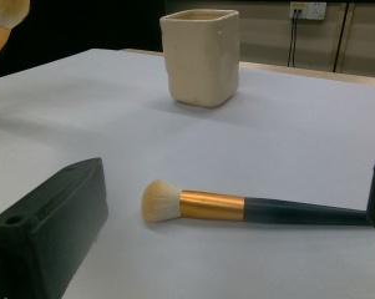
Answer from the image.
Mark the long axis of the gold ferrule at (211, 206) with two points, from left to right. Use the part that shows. (179, 203) and (243, 209)
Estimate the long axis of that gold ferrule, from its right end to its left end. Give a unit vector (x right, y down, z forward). x=-0.98, y=-0.07, z=0.18
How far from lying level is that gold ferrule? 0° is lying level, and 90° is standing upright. 4°
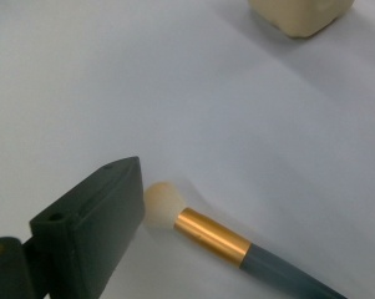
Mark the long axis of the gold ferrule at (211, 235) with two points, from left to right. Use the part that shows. (178, 216) and (244, 255)
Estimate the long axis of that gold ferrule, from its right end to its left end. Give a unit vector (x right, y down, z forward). x=-0.82, y=-0.46, z=0.33
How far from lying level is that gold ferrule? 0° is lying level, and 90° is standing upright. 6°
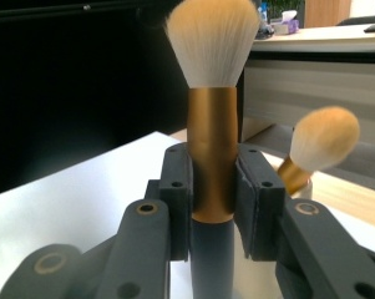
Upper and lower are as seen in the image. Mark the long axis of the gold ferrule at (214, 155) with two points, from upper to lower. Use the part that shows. (211, 88) and (216, 222)
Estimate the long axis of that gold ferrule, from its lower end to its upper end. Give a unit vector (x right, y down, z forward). x=-0.06, y=-0.96, z=-0.27
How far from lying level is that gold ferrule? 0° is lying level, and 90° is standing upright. 77°
